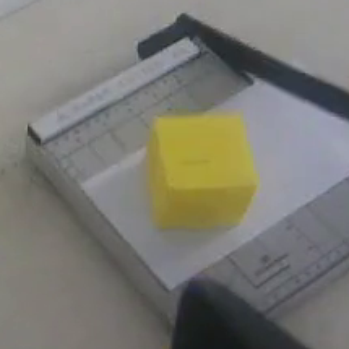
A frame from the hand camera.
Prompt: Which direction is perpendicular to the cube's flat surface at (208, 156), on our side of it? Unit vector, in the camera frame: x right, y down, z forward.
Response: x=0.14, y=-0.52, z=-0.84

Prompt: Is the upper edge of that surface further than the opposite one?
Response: yep

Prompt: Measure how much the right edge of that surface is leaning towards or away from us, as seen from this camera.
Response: away by 12 deg

